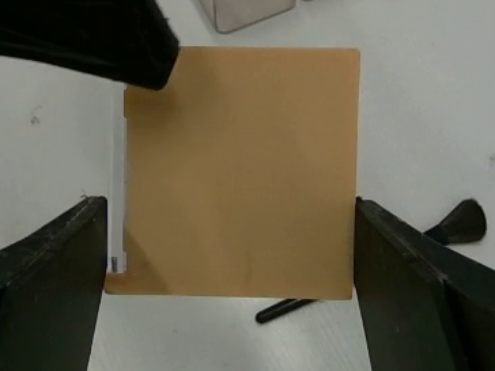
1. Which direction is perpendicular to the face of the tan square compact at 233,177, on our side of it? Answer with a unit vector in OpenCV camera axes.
x=-0.05, y=0.16, z=-0.99
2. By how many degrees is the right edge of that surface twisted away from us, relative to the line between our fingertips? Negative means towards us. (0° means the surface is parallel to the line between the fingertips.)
-4
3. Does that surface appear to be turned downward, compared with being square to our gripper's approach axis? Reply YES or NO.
NO
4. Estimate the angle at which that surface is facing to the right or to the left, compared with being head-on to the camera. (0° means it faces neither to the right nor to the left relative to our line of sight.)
4° left.
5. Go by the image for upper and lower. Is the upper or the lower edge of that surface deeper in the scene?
Lower.
